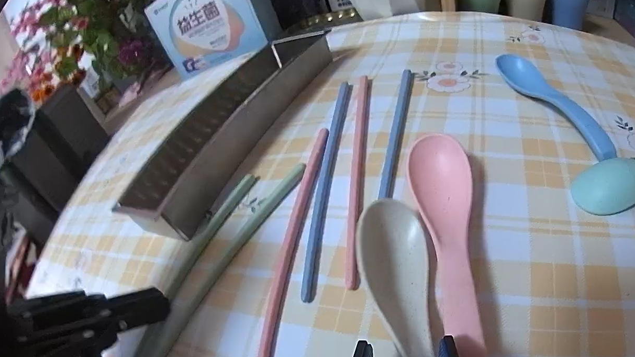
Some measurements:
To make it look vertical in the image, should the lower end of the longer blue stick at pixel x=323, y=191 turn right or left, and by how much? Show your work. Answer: Ends: lower x=306, y=302; upper x=347, y=82
Result: Turn it right by 11 degrees.
